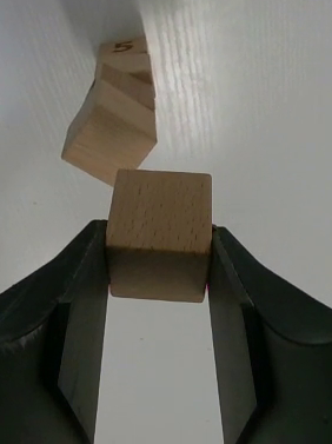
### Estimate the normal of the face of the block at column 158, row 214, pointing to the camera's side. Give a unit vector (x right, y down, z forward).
[0.05, -0.51, -0.86]

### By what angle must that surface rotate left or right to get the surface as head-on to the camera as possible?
Turn it 2 degrees left

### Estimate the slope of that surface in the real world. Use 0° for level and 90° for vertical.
69 degrees

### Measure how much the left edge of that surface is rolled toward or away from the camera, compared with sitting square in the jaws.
2 degrees toward

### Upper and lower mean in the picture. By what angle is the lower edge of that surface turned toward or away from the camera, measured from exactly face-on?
32 degrees toward

